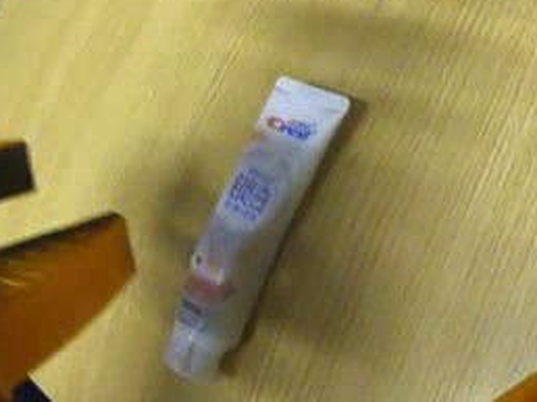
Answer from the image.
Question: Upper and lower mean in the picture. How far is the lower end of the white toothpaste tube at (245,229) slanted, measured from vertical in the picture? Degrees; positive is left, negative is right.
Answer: 23

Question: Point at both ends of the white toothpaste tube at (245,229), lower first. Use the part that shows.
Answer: (188,378) and (315,83)

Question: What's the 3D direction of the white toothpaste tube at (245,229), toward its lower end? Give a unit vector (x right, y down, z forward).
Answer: (-0.39, 0.92, -0.03)

